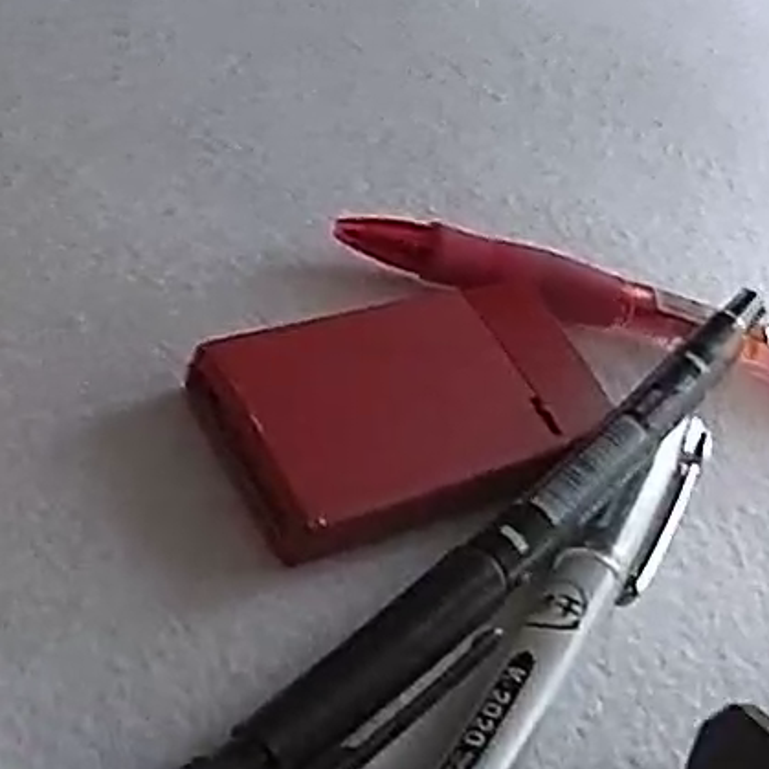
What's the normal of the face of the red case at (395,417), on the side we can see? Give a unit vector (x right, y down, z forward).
[0.36, -0.64, -0.68]
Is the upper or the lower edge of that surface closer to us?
The lower edge.
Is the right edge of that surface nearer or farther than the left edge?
Farther.
